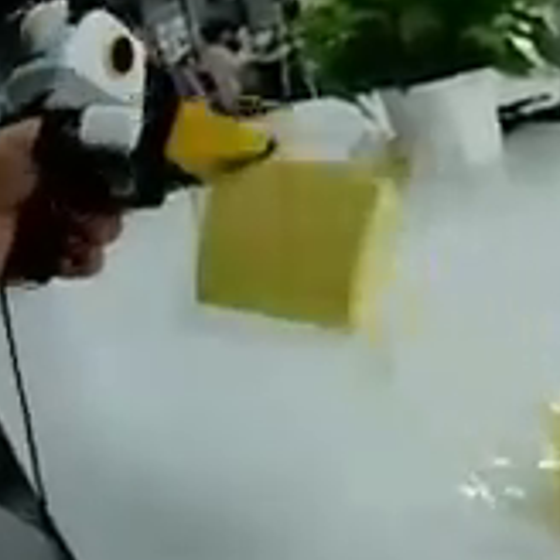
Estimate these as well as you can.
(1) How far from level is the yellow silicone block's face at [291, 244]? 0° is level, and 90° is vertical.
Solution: 60°
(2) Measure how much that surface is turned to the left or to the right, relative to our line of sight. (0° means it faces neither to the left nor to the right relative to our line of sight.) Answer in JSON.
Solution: {"direction": "left", "degrees": 25}
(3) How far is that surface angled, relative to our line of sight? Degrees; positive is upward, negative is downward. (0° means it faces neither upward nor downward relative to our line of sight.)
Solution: 7
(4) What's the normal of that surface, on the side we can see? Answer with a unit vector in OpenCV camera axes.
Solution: x=-0.44, y=-0.06, z=-0.90
